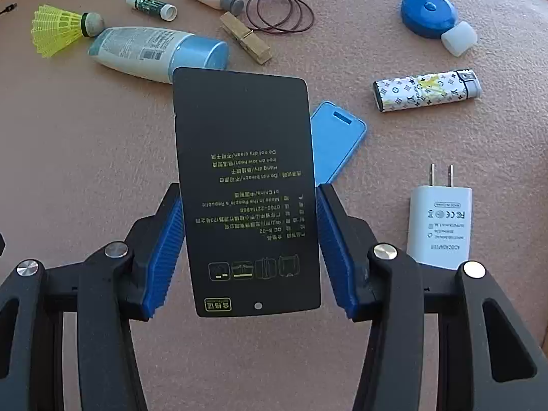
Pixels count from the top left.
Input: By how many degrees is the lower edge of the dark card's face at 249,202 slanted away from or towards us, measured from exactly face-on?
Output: 13 degrees away from us
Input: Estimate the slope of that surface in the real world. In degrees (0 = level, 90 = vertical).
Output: 30 degrees
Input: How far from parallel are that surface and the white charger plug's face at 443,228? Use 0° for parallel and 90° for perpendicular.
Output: 30 degrees
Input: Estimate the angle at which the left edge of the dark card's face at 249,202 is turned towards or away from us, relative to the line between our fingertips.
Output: 2 degrees towards us
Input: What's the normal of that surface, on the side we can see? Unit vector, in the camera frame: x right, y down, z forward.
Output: x=0.11, y=0.24, z=-0.96
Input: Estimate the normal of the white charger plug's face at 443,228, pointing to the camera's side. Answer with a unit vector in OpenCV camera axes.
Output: x=-0.15, y=-0.20, z=-0.97
